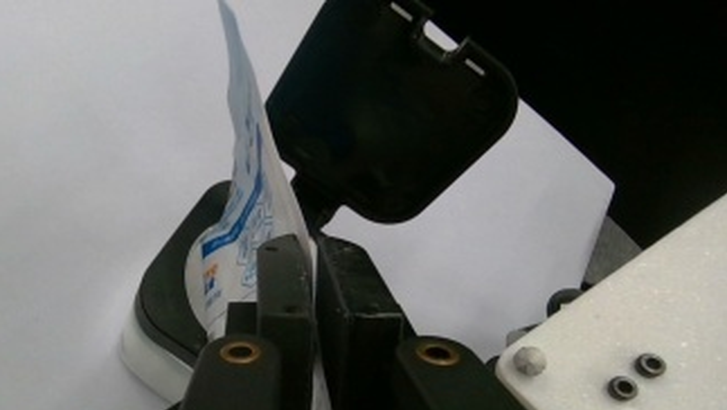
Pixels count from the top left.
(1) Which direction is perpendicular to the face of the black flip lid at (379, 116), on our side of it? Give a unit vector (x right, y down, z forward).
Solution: [-0.21, 0.50, -0.84]
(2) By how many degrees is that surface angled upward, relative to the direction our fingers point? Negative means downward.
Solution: -23
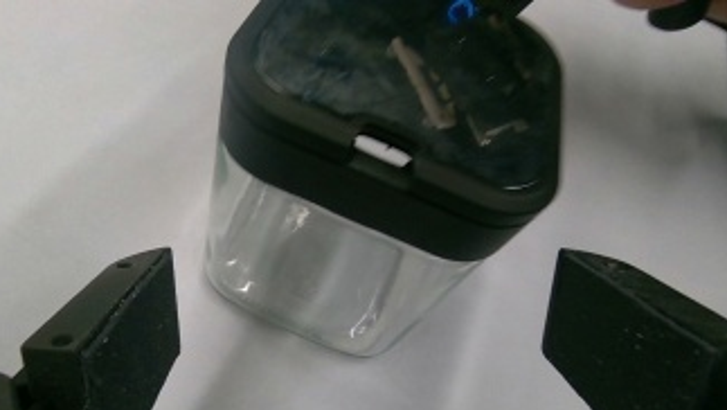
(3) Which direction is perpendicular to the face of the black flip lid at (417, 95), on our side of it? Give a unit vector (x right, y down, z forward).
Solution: [0.30, -0.59, -0.75]
